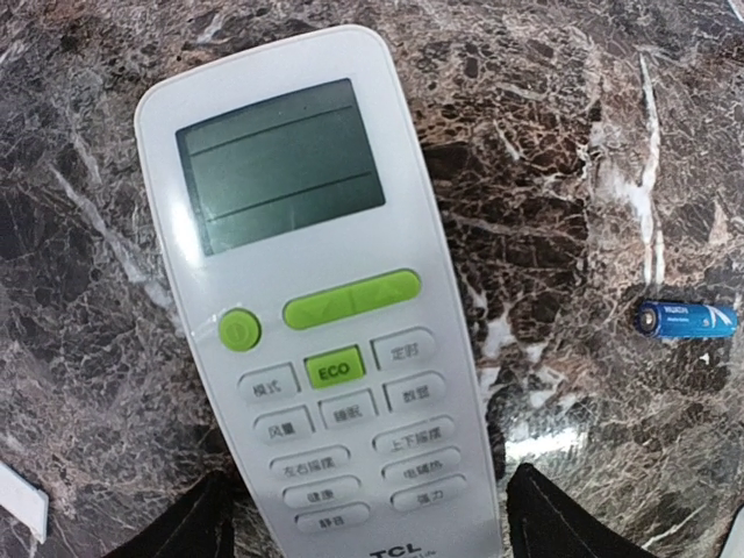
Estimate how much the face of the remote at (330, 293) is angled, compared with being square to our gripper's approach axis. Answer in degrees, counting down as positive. -19
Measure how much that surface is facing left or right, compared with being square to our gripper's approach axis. Right by 5°
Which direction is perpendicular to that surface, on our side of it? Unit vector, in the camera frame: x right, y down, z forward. x=0.09, y=0.09, z=-0.99
